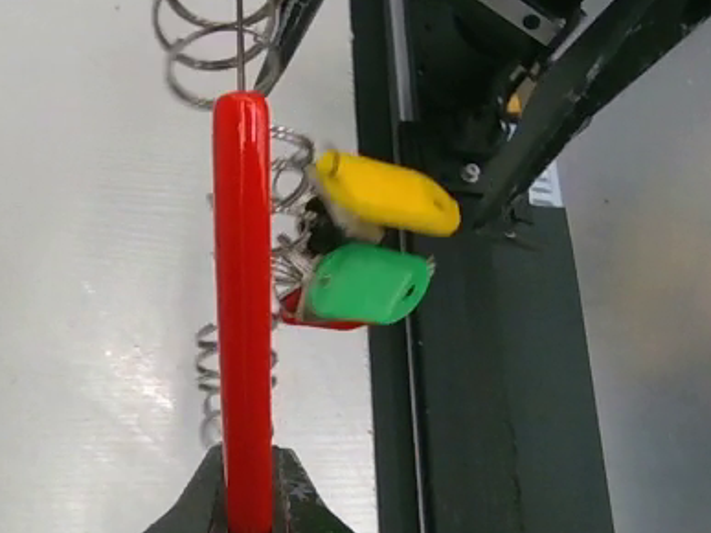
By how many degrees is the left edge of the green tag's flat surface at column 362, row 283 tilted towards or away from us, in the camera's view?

towards by 36 deg

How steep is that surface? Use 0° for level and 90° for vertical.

41 deg

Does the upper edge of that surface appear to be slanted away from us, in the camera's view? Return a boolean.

false

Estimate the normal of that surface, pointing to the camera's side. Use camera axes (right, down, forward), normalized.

(0.57, 0.21, -0.80)

